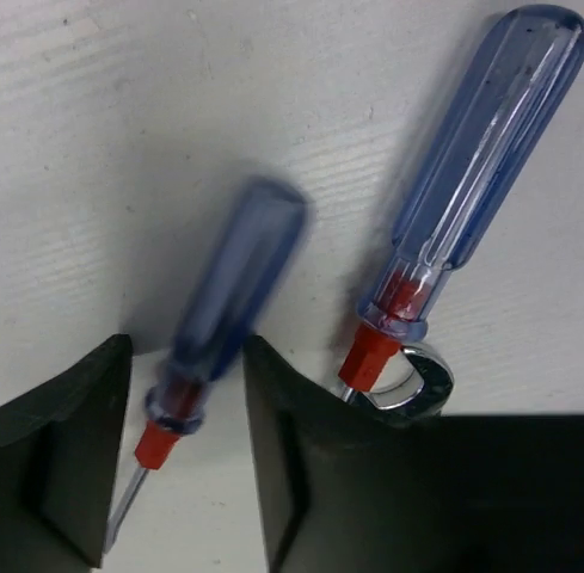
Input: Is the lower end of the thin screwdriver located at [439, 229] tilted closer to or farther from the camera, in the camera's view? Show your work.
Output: Ends: lower [347, 400]; upper [559, 7]
Axis, upper to lower (right, down, forward): (-0.35, 0.86, 0.37)
Result: farther
